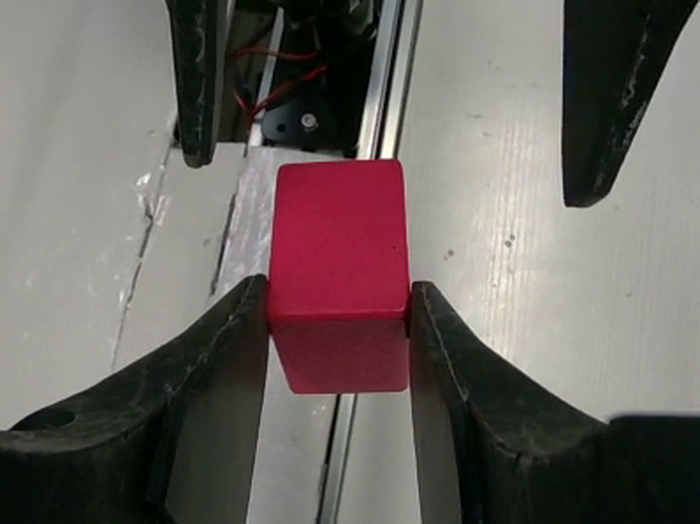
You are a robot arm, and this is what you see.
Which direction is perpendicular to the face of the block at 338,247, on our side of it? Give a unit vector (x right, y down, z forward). x=-0.05, y=-0.53, z=-0.85
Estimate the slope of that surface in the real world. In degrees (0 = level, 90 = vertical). 20°
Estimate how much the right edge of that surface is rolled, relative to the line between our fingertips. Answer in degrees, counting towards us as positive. 2
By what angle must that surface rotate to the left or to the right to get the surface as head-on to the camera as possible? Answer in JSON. {"turn": "right", "degrees": 5}
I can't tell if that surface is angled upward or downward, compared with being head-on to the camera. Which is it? up
